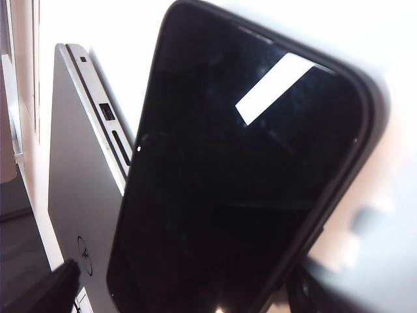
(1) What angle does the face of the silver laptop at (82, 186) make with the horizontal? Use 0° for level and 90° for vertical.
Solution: 1 degree
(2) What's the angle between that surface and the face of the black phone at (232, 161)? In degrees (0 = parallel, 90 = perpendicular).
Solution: 6 degrees
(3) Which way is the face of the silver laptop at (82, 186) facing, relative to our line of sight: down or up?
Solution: down
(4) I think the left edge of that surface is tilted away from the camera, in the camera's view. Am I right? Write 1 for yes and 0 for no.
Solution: 1
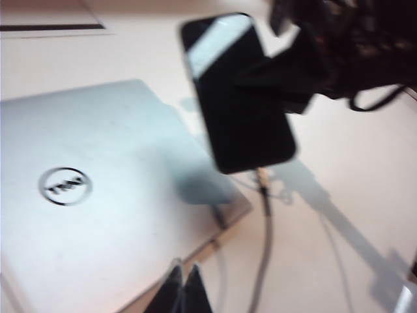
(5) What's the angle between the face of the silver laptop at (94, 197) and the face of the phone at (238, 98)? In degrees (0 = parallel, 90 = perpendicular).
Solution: 37 degrees
